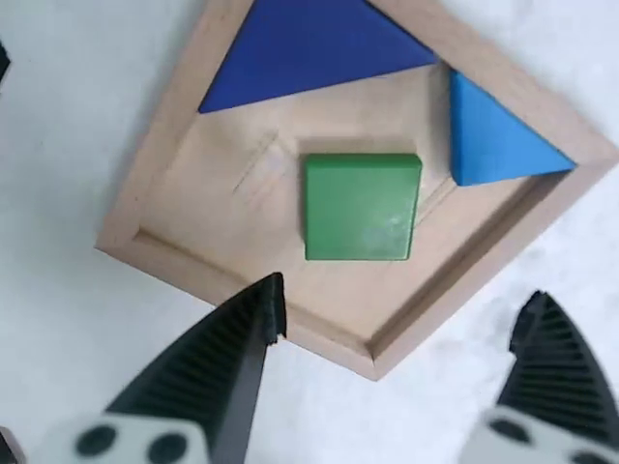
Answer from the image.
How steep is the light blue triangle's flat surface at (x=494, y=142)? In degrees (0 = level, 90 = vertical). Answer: 4 deg
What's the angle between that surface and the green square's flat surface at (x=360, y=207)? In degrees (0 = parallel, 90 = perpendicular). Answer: 6 deg
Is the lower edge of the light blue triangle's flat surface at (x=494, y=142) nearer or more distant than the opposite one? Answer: more distant
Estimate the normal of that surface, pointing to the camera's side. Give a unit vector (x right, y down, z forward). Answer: [-0.02, 0.44, -0.90]
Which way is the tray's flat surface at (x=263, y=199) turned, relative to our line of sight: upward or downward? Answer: downward
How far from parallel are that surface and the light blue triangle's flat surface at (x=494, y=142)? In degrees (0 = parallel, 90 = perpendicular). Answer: 4 deg
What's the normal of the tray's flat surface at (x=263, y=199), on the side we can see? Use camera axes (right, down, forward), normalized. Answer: [-0.06, 0.49, -0.87]
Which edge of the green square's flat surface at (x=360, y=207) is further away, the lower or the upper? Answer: the lower edge
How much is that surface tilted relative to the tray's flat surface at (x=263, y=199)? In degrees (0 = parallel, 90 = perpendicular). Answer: 3 deg
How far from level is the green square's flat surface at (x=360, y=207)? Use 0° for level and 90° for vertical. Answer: 3 deg
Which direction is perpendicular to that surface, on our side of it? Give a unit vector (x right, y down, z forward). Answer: [-0.04, 0.53, -0.85]
